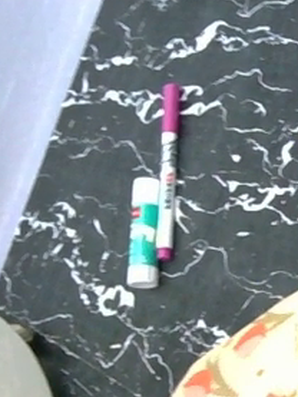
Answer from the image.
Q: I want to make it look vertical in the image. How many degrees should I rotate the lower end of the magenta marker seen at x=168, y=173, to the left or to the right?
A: turn it 3 degrees right
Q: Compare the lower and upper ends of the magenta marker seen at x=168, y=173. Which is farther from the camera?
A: upper
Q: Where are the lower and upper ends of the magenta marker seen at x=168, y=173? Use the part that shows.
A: x=164, y=261 and x=172, y=83
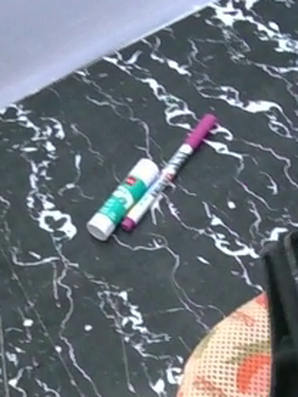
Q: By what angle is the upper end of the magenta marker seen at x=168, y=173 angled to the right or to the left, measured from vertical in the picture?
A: 37 degrees right
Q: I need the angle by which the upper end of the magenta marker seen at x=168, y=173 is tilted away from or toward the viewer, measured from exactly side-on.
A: 32 degrees away
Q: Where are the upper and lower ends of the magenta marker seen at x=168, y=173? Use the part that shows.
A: x=212, y=115 and x=124, y=230
